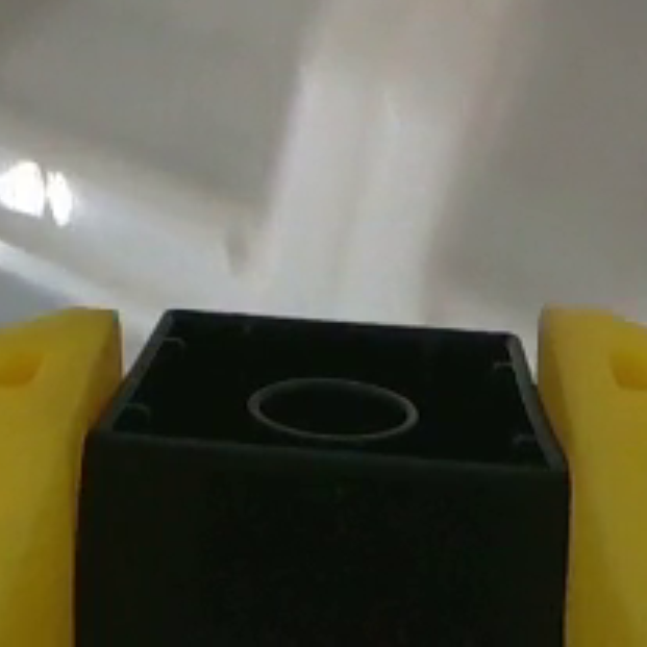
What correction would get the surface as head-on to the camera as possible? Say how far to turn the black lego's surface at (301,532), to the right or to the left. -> turn it 6° right
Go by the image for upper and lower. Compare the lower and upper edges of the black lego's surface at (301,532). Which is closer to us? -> upper
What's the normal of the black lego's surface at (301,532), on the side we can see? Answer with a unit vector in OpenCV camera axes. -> x=-0.08, y=0.34, z=-0.94
